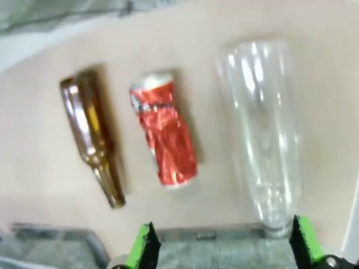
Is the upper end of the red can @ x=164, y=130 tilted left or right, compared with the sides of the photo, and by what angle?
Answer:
Left by 20°
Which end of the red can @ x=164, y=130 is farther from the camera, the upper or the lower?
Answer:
The lower end
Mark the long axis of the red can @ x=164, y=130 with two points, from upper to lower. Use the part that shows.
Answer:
x=145, y=75 and x=184, y=184
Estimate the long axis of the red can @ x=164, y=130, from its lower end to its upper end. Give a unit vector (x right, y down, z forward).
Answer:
[-0.31, -0.89, -0.33]
